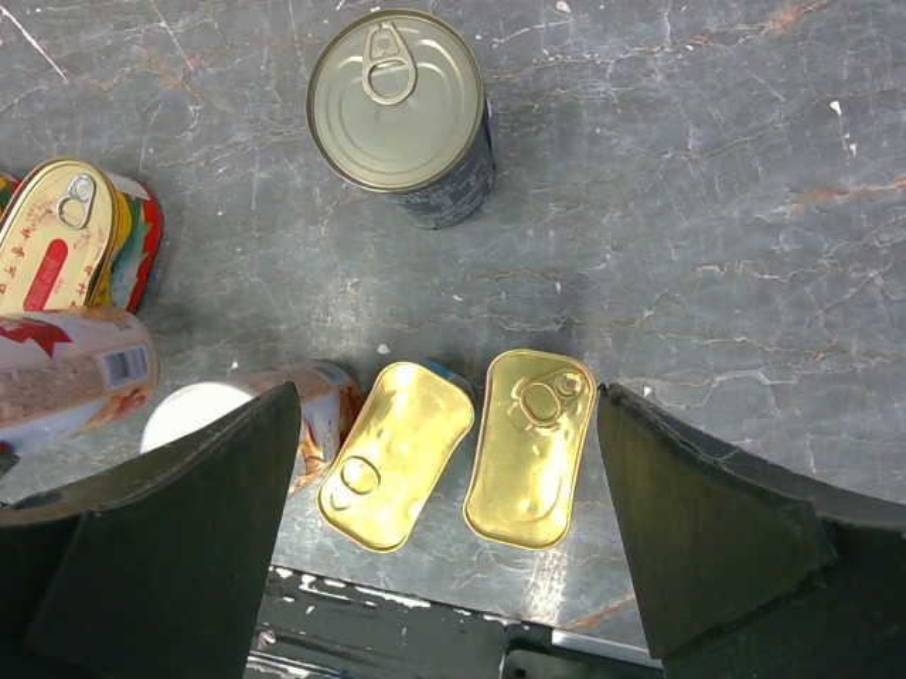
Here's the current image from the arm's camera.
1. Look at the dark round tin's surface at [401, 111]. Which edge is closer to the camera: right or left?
Right.
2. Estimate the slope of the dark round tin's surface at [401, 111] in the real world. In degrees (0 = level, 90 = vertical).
2°.
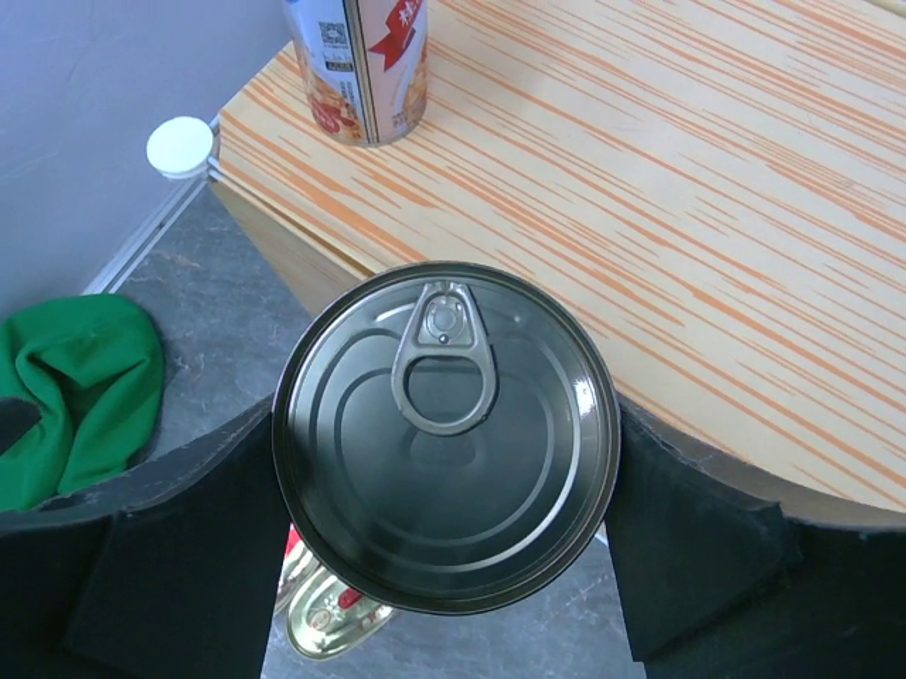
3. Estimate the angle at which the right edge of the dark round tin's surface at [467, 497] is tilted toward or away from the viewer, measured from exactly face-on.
2° toward.
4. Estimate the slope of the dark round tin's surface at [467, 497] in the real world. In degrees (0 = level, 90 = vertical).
11°.
